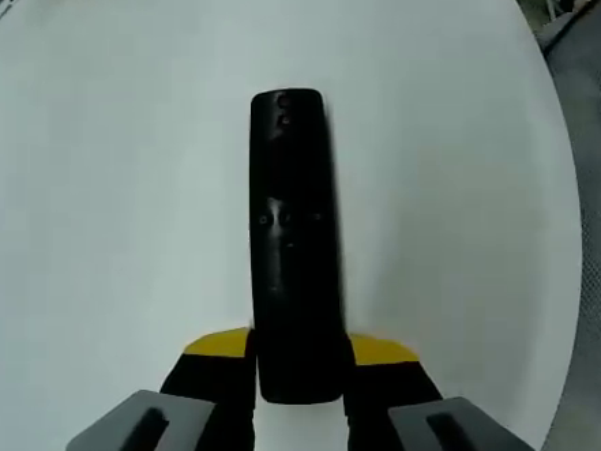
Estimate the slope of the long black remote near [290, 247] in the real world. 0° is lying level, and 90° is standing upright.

0°.

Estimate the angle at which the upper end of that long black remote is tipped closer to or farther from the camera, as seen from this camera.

Farther by 6°.

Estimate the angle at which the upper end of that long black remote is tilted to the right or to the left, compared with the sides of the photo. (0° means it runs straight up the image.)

Left by 3°.

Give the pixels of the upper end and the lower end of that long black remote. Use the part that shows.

[284, 89] and [300, 403]

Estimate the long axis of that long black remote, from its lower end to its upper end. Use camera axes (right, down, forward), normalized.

x=-0.05, y=-0.99, z=0.15

